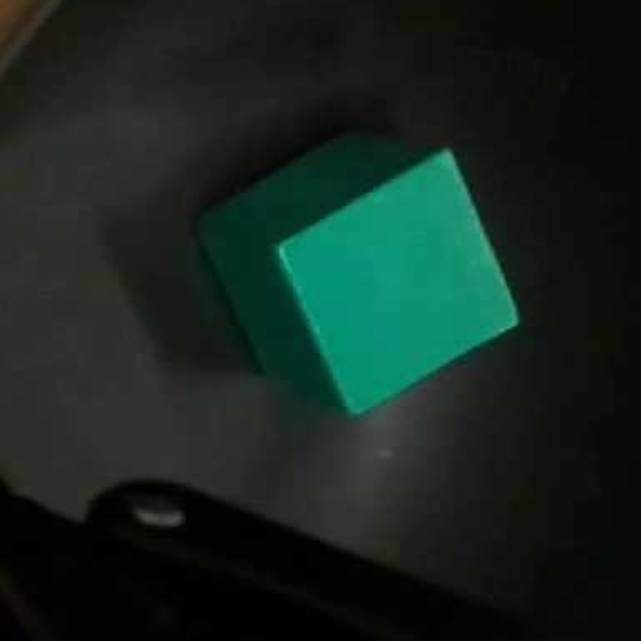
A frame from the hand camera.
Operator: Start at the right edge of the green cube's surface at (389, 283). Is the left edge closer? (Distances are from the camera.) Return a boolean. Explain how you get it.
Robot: Normal (right, down, forward): (0.39, 0.32, -0.86)
Result: True
